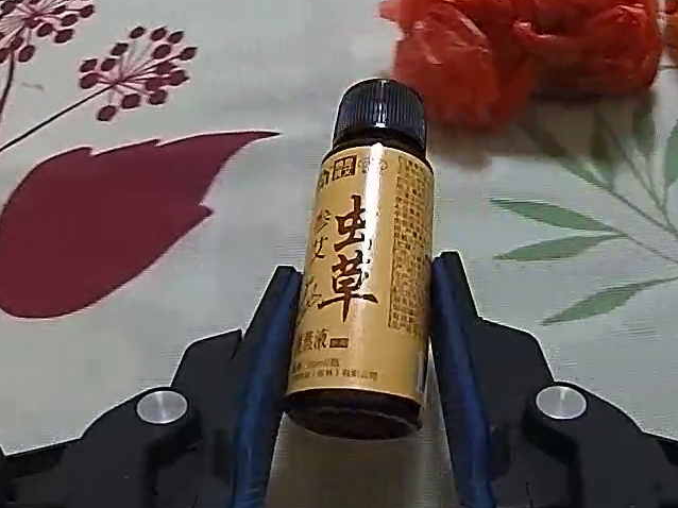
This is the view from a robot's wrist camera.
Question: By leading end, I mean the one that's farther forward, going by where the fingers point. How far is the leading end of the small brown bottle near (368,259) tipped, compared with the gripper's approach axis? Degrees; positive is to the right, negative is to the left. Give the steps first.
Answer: Ends: upper (379,78); lower (355,438)
Axis, lower to upper (right, down, forward): [0.08, -0.86, 0.50]
Fingers: [0.02, -0.45, 0.89]
Result: 5

